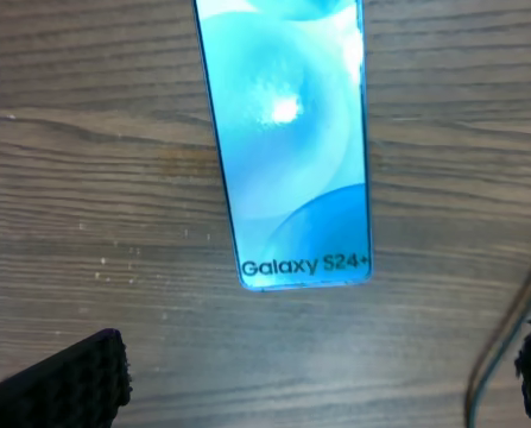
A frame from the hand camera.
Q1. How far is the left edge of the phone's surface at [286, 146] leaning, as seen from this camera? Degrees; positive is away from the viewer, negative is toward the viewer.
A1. 5

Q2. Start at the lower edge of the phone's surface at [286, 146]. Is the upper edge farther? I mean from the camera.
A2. no

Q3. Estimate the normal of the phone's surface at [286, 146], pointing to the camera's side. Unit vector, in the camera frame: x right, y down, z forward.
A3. x=-0.13, y=0.32, z=-0.94

